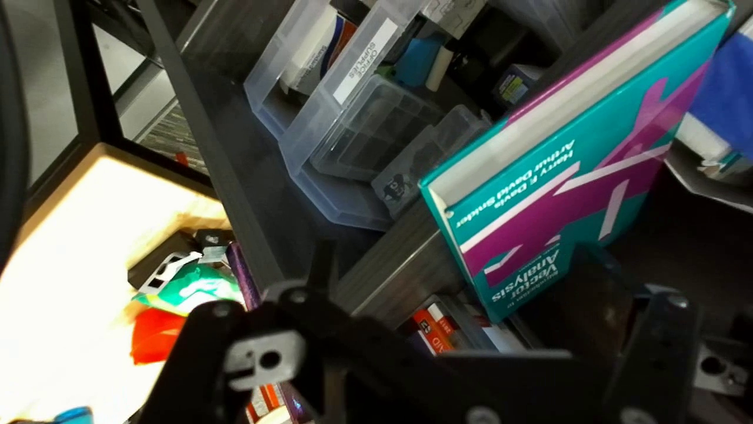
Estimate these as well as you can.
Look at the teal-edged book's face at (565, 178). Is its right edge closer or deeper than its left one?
Deeper.
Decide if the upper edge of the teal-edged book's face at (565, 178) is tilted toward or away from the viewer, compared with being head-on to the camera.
Toward.
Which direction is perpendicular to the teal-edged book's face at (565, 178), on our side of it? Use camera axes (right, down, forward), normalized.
x=0.49, y=0.69, z=-0.53
